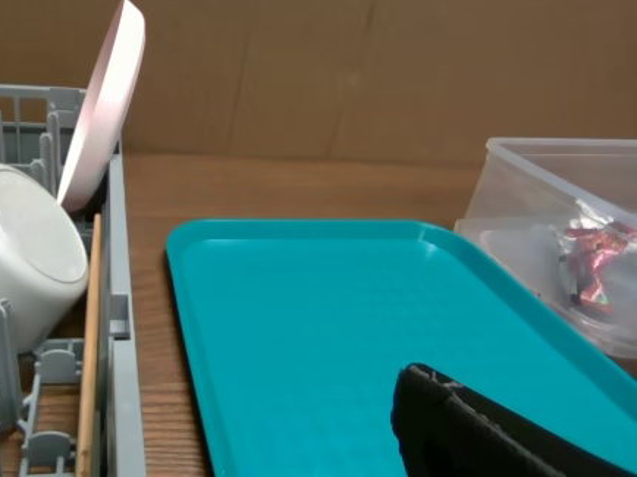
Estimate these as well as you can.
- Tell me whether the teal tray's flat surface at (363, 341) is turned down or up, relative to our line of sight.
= Up
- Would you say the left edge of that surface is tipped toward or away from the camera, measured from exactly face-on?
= Toward
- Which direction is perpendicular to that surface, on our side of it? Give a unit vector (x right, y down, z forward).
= [0.24, -0.83, -0.49]
